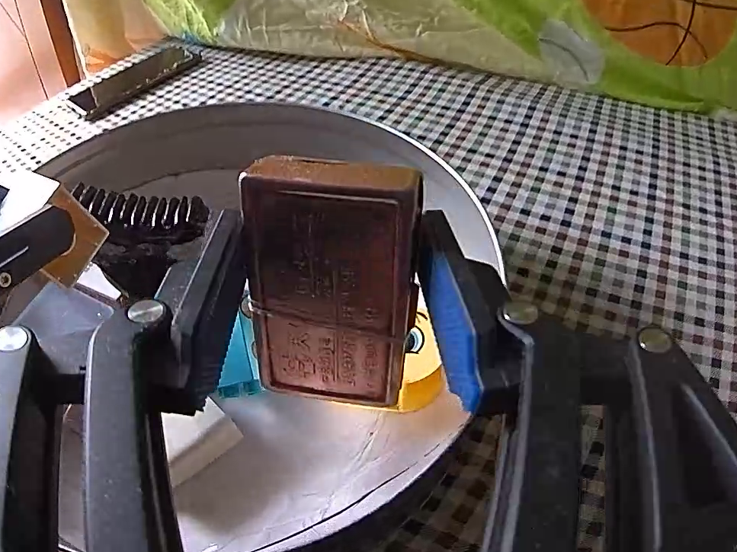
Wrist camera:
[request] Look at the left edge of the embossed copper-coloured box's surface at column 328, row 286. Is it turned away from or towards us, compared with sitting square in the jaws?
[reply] Away from us
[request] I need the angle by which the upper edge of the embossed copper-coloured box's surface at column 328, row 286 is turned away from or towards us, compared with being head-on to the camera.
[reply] 33 degrees towards us
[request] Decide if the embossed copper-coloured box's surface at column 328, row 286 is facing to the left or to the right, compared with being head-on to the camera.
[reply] To the left
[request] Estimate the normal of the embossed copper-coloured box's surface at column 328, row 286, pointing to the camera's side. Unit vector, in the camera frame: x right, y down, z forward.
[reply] [-0.14, 0.51, -0.85]
